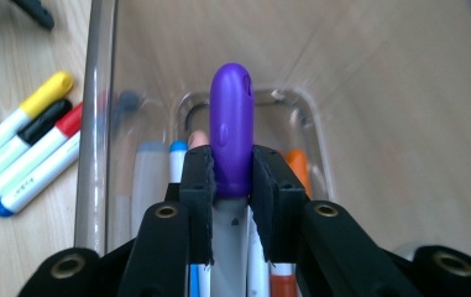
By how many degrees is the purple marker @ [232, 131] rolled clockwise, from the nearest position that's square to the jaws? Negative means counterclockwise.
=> -1
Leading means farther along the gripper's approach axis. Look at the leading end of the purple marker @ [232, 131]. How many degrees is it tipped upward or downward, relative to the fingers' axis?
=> Up by 68°
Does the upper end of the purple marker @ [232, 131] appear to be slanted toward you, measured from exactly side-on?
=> No
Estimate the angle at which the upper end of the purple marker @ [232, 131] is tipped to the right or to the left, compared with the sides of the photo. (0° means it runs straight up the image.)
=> Left by 1°
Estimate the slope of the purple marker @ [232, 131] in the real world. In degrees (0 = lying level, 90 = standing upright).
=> 10°
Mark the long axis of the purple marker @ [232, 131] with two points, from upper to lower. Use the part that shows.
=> [230, 63] and [233, 197]
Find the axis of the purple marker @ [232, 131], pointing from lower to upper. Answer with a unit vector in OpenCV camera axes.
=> (-0.02, -1.00, 0.08)
